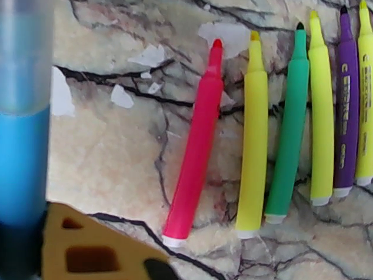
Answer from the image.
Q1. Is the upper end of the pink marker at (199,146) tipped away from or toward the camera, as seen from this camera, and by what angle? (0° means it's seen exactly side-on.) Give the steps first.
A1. Ends: upper (218,39); lower (170,248)
Axis, lower to upper (right, down, forward): [0.19, -0.98, 0.06]
Result: Away from the camera by 3 degrees.

